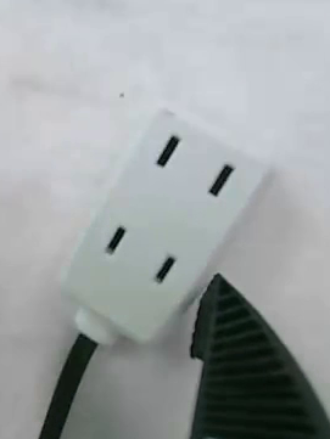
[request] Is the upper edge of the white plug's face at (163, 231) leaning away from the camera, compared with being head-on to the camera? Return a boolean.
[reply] False
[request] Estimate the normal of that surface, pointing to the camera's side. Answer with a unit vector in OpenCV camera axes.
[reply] [0.02, 0.19, -0.98]
